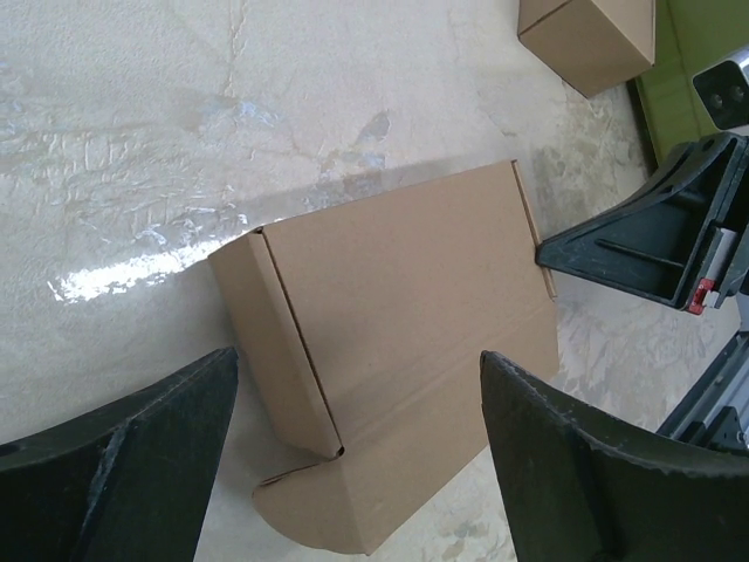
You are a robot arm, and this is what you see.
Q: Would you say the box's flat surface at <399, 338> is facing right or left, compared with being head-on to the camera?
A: right
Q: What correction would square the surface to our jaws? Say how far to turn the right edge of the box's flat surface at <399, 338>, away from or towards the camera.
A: turn it 38 deg towards the camera
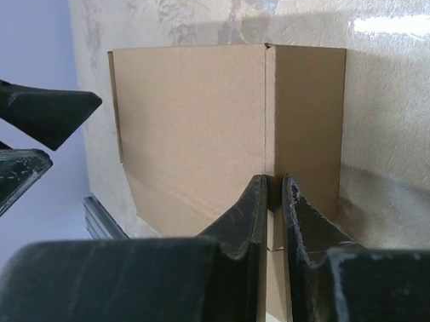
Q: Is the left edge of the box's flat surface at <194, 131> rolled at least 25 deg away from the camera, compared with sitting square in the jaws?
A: yes
